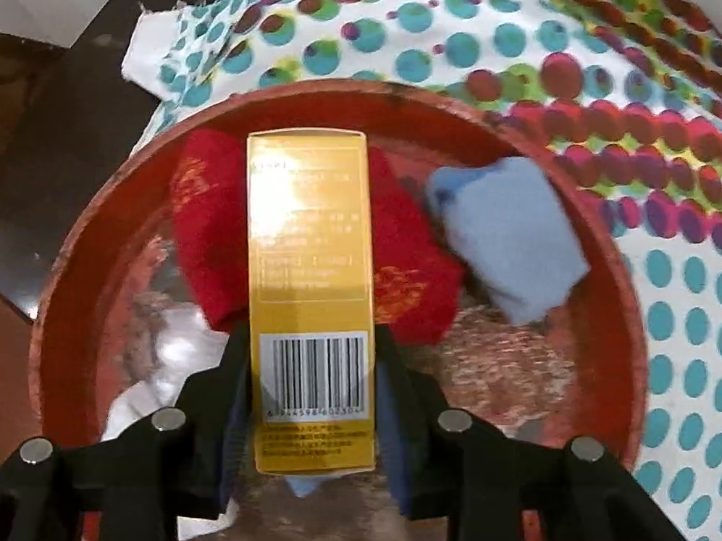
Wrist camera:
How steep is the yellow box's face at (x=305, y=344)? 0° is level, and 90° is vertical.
13°
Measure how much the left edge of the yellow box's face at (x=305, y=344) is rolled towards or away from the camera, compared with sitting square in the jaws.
towards by 5°
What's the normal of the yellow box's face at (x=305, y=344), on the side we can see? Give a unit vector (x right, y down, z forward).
x=0.21, y=-0.16, z=-0.96
